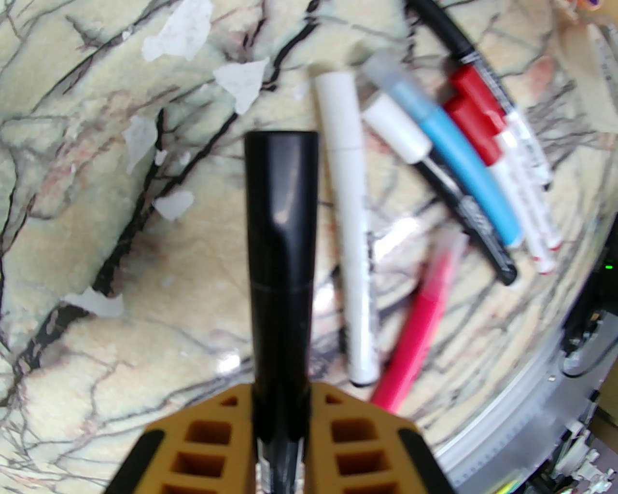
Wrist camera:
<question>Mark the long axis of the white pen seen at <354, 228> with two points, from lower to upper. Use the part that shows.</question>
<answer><361, 386> and <334, 72></answer>
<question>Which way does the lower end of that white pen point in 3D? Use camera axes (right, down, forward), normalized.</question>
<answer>x=0.11, y=0.96, z=0.25</answer>
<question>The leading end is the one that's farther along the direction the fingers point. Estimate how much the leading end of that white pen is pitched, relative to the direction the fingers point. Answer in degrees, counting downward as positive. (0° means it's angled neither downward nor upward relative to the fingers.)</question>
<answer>-75</answer>
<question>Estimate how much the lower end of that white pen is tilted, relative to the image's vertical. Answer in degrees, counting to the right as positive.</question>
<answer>5</answer>
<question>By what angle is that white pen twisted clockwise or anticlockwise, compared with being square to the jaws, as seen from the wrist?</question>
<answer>Anticlockwise by 9°.</answer>
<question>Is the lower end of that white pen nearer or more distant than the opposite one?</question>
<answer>More distant.</answer>
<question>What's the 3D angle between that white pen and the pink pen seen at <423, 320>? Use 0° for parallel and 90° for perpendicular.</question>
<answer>24°.</answer>
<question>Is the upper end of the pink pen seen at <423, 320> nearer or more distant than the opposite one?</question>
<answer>Nearer.</answer>
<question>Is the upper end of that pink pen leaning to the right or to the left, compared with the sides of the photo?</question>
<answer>Right.</answer>
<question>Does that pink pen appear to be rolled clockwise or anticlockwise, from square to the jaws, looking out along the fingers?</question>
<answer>Clockwise.</answer>
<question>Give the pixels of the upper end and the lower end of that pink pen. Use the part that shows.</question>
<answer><454, 227> and <383, 409></answer>
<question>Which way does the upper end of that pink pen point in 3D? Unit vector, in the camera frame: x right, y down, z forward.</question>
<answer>x=0.28, y=-0.95, z=-0.12</answer>
